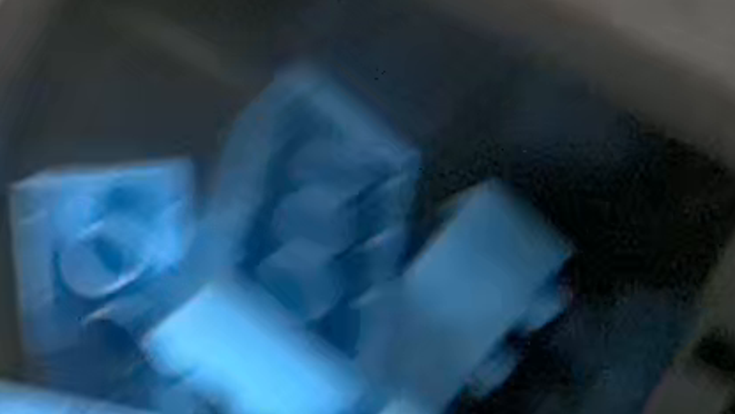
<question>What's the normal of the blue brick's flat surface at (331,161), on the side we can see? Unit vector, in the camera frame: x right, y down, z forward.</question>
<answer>[0.49, -0.39, -0.78]</answer>
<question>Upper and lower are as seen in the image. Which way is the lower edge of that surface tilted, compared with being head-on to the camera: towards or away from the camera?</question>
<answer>towards</answer>
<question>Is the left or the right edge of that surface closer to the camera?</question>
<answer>the left edge</answer>
